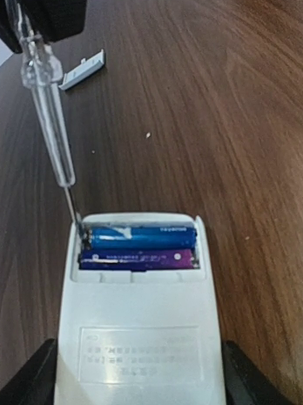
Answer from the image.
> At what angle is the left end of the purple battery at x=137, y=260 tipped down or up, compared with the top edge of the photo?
0 degrees.
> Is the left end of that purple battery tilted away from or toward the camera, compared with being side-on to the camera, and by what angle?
1 degree toward.
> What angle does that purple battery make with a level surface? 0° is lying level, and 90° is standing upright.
32 degrees.
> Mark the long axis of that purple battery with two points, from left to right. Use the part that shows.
x=79, y=260 and x=195, y=259
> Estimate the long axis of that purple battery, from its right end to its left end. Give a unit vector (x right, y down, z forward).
(-1.00, 0.01, -0.06)
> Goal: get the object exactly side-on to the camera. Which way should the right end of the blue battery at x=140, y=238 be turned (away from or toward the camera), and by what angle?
Turn it 1 degree toward the camera.
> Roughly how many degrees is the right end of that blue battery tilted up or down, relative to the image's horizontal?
0 degrees.
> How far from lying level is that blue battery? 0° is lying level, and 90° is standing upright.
31 degrees.
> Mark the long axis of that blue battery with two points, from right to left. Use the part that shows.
x=195, y=237 and x=85, y=237
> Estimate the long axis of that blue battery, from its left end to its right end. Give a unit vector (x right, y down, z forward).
(1.00, 0.00, 0.05)
